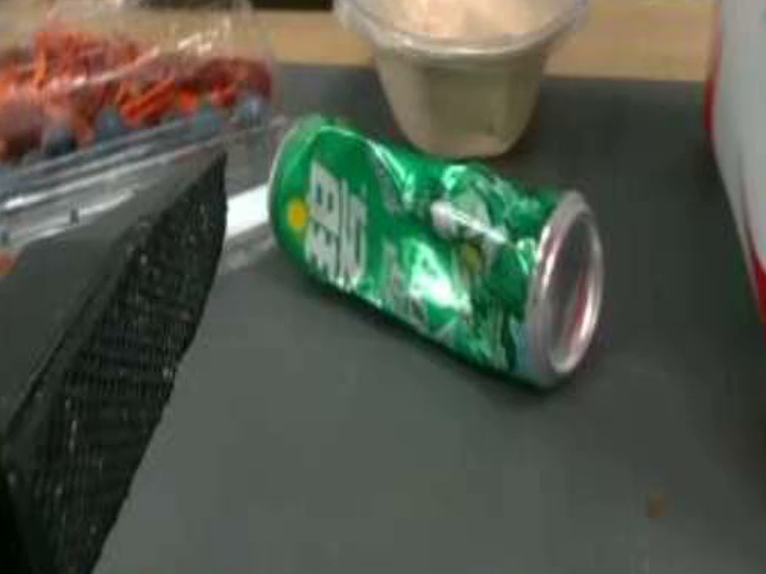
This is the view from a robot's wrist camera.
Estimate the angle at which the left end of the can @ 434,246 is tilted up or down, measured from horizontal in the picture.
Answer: 24° up
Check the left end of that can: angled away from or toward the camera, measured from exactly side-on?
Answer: Away
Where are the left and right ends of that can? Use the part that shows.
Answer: 271,173 and 597,319
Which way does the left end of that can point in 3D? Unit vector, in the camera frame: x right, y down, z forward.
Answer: [-0.77, -0.30, 0.57]
